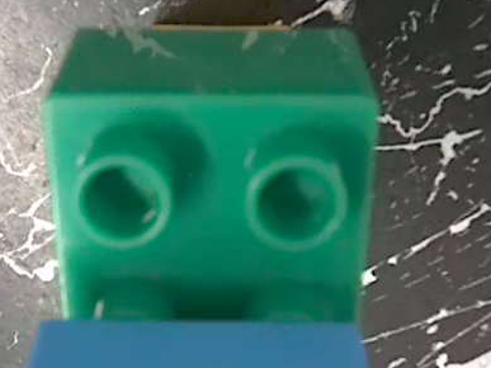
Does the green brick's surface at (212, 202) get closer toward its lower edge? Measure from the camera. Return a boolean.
False
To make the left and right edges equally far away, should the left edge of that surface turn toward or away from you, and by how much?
Turn it 1 degree away from me
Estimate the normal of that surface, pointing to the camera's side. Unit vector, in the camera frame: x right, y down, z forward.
x=0.05, y=0.40, z=-0.92
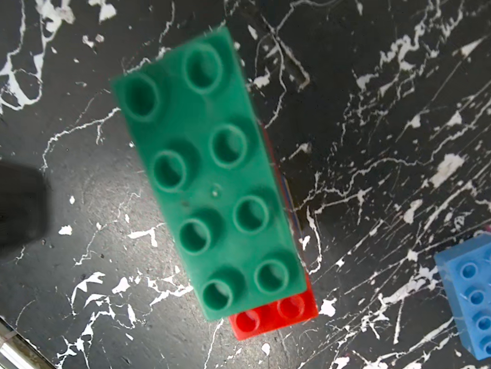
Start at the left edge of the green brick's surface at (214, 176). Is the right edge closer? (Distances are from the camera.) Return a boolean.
True
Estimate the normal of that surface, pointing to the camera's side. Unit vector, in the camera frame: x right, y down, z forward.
x=-0.17, y=0.01, z=-0.99
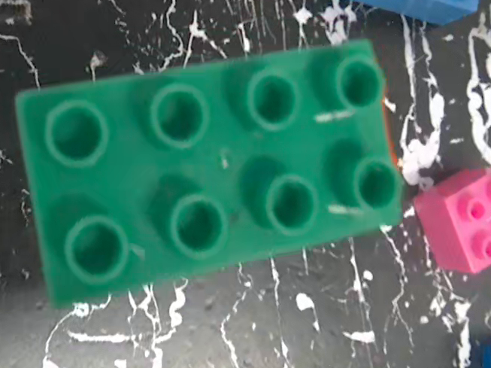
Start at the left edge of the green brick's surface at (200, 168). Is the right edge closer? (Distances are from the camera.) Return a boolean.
False
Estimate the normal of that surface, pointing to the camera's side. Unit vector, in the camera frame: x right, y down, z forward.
x=0.38, y=-0.03, z=-0.92
